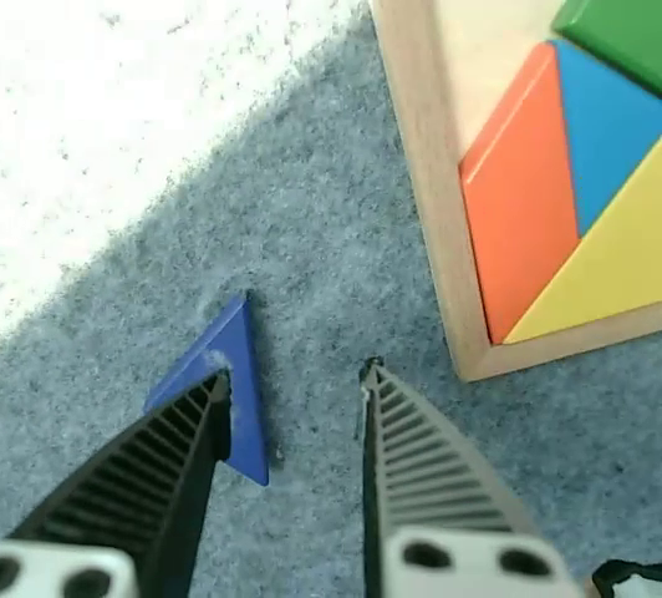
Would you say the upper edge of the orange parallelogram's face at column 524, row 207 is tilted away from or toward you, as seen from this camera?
Toward me
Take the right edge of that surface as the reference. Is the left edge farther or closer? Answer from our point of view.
Closer
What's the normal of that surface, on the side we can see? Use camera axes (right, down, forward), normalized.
(0.10, 0.41, -0.91)
